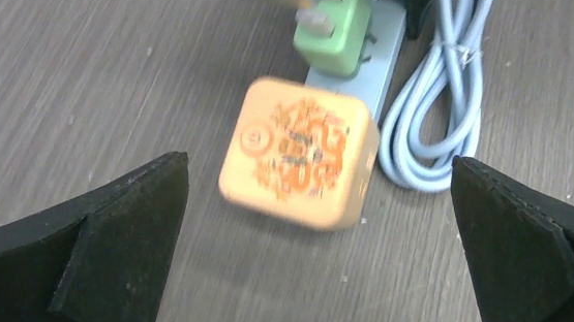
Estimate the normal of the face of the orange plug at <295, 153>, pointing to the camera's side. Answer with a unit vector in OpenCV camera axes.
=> (-0.25, -0.12, -0.96)
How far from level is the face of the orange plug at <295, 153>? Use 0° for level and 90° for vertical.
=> 12°
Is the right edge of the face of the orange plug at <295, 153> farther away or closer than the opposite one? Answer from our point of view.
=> closer
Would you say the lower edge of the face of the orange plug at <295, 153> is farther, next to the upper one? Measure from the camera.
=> no
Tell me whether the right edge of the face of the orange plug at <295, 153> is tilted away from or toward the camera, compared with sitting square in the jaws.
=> toward
